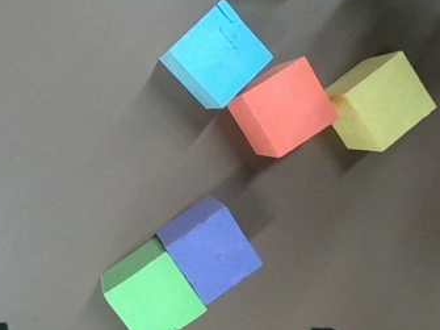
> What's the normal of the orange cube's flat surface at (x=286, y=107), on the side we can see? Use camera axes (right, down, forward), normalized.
x=0.25, y=0.08, z=-0.97
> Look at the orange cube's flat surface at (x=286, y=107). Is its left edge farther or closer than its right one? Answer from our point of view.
Closer.
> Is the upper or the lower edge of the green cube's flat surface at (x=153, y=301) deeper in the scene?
Lower.
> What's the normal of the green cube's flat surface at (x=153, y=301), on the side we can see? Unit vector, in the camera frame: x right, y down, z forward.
x=0.23, y=0.08, z=-0.97
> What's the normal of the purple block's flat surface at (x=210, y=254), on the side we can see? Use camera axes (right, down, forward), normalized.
x=0.23, y=0.06, z=-0.97
